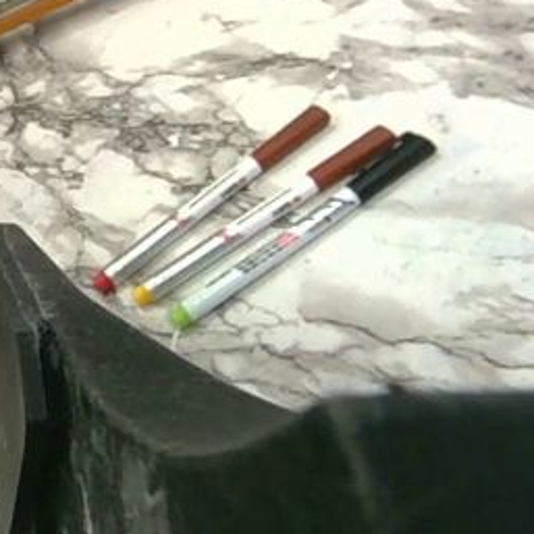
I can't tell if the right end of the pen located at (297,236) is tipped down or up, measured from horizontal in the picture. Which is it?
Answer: up
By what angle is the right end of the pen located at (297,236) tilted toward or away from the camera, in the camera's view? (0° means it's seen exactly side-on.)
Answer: 8 degrees away
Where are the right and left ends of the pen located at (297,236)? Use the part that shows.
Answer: (430,140) and (173,324)
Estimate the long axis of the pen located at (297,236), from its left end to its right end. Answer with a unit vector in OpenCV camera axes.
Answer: [0.79, -0.60, 0.09]
